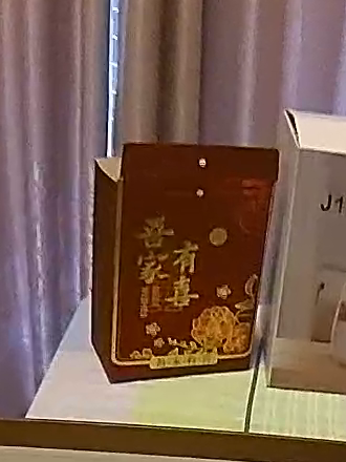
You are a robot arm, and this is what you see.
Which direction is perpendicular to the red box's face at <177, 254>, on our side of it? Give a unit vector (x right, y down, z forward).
(0.22, 0.30, -0.93)

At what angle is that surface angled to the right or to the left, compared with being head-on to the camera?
14° to the right

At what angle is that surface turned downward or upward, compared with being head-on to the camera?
20° downward

